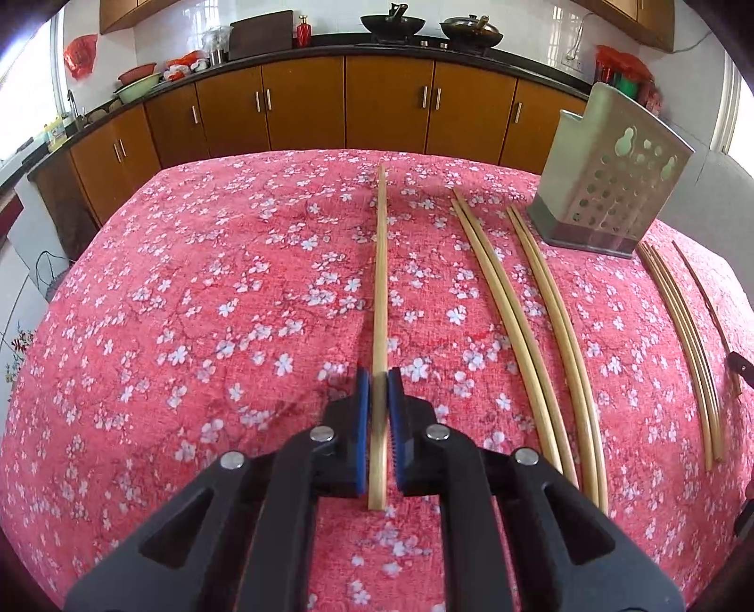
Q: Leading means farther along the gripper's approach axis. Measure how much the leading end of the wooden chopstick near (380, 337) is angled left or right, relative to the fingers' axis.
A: 2 degrees right.
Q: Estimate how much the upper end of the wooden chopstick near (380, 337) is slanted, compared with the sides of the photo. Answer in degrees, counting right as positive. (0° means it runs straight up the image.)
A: 1
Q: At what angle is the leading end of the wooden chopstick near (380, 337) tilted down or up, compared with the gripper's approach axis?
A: 35 degrees up.
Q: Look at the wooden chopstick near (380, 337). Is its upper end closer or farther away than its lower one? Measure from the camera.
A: Farther away.
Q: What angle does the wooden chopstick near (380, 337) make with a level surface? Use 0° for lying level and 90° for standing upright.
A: 2 degrees.
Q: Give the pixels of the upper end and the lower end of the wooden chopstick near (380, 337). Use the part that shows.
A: (382, 164) and (376, 509)
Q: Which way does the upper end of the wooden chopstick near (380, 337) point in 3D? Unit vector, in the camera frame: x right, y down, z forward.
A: (0.02, -0.77, 0.64)
